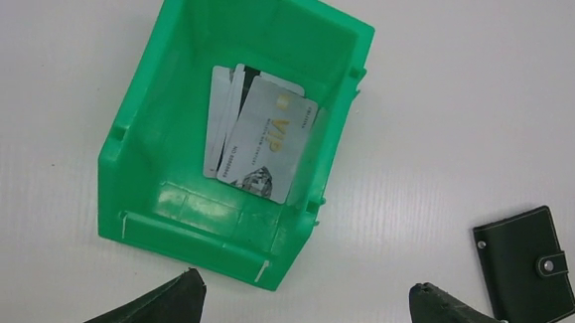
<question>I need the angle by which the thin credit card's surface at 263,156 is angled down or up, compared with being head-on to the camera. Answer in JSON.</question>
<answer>{"direction": "up", "degrees": 14}</answer>
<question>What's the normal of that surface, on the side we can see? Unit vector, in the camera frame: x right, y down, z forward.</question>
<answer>(0.14, -0.23, -0.96)</answer>
